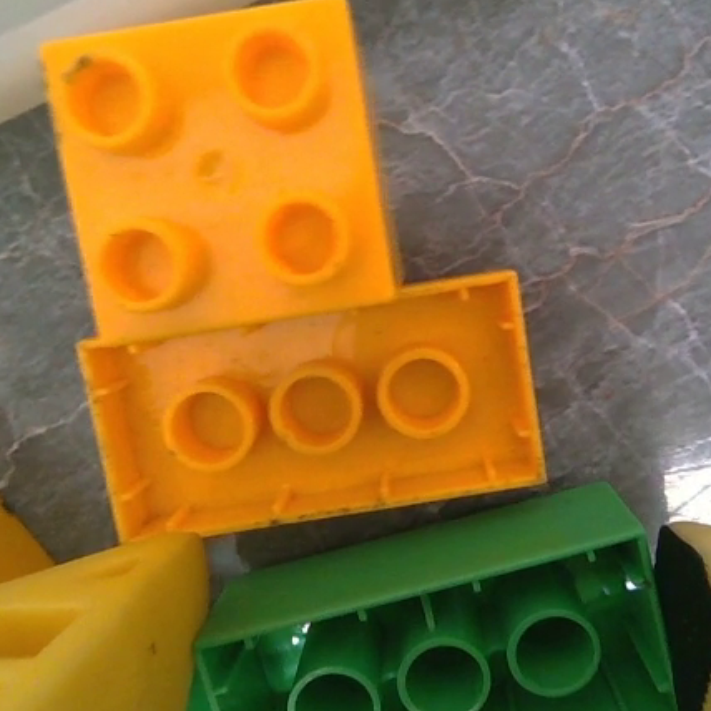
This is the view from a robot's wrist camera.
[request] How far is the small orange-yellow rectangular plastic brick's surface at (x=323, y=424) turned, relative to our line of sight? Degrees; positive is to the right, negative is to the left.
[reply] -10
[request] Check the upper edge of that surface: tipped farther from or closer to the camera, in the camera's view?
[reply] closer
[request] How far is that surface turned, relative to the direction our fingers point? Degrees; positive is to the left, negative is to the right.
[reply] -1
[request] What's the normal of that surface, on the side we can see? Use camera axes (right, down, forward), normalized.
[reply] [-0.12, 0.11, -0.99]
